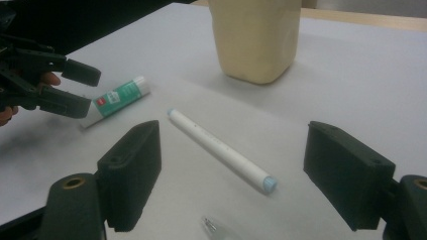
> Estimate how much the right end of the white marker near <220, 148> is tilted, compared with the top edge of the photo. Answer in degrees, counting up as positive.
-36
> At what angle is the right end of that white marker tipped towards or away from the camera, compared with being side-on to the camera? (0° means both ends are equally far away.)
towards by 34°
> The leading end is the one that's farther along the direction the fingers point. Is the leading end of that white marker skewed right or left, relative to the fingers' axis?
left
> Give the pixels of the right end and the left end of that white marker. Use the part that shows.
<274, 188> and <168, 110>
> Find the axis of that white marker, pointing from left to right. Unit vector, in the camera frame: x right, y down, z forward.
x=0.68, y=0.43, z=-0.60
